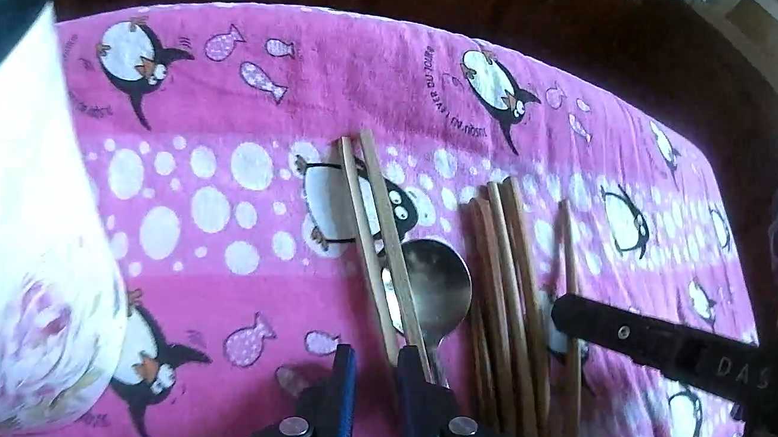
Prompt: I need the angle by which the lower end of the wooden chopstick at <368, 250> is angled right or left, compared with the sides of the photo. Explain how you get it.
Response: Ends: lower <394, 365>; upper <342, 136>
Result: 13° right

